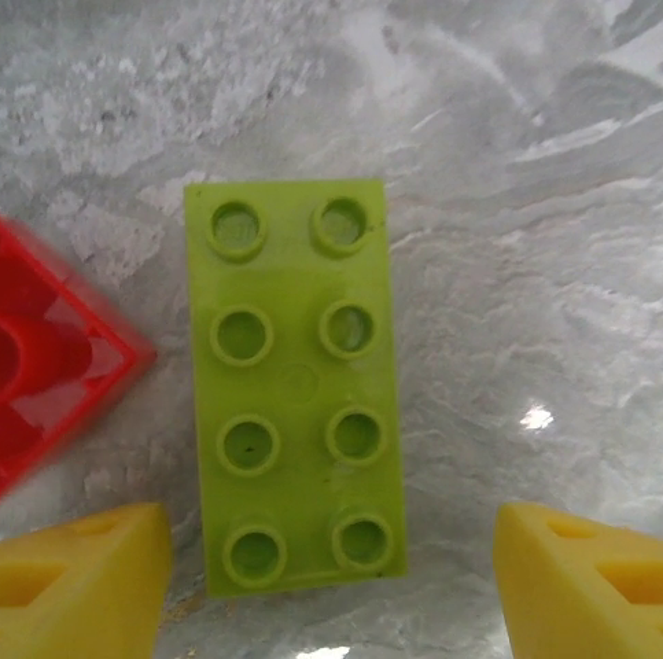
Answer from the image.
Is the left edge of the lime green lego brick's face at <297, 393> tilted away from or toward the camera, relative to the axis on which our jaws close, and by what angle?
7° toward
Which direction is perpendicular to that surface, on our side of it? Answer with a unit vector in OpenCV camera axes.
x=0.12, y=0.00, z=-0.99
